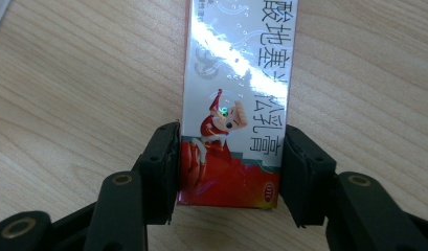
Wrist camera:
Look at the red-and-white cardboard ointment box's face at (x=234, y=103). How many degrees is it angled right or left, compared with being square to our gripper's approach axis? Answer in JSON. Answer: {"direction": "left", "degrees": 4}
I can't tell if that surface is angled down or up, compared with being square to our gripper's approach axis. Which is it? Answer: up
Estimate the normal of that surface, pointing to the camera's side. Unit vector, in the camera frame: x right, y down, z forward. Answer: x=-0.03, y=0.11, z=-0.99
